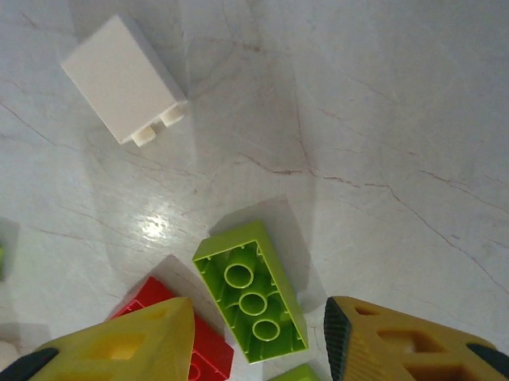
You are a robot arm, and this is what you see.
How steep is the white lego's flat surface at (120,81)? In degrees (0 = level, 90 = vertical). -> 0°
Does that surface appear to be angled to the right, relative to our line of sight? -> No
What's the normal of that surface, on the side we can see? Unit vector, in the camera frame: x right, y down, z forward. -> x=-0.08, y=0.31, z=-0.95
